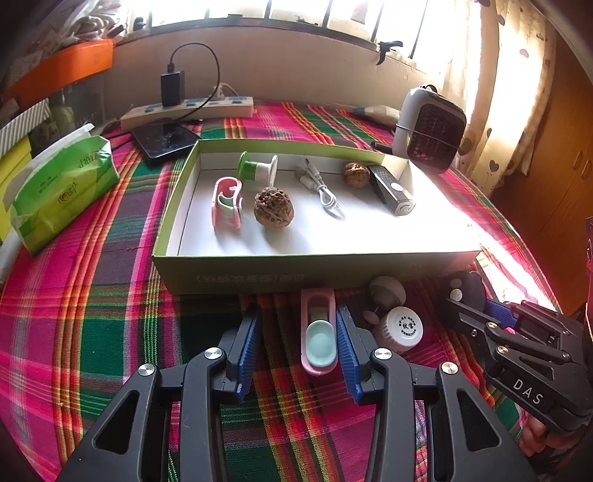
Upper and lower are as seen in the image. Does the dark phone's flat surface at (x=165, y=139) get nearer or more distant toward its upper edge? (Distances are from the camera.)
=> more distant
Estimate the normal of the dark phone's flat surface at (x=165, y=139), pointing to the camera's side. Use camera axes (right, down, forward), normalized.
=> (0.18, -0.67, -0.72)
